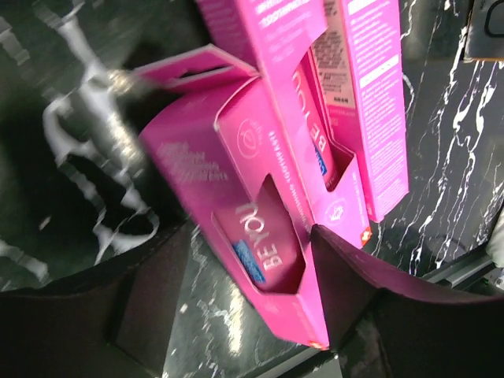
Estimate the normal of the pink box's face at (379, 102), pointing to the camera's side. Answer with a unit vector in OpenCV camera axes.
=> x=0.53, y=0.35, z=-0.77
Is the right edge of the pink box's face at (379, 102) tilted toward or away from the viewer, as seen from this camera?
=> Away.
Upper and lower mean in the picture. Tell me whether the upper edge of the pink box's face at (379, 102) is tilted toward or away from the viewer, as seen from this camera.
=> Toward.
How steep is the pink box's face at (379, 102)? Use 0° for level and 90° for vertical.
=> 1°.
